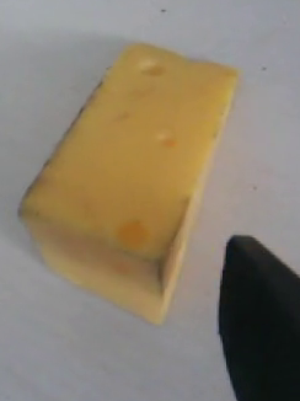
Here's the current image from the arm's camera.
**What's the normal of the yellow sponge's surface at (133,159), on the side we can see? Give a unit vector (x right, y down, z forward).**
x=0.15, y=-0.55, z=-0.82

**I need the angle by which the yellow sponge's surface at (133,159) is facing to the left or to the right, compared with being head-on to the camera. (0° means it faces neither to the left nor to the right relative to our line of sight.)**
9 degrees right

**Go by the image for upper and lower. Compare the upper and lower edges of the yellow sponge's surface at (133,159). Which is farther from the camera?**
upper

